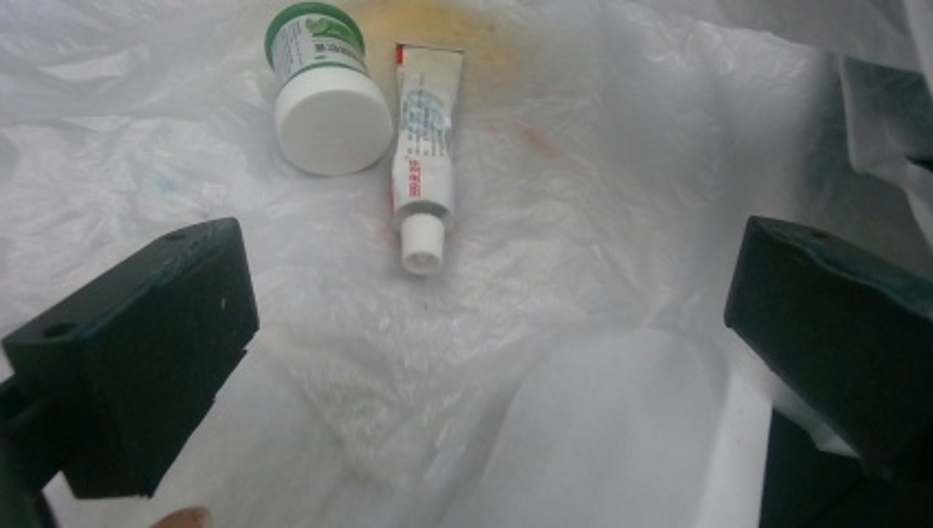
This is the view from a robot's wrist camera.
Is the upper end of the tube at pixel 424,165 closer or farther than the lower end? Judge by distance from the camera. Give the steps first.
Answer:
Ends: upper 430,47; lower 420,274
Axis, lower to upper (right, down, forward): (-0.02, -0.80, 0.60)
Result: farther
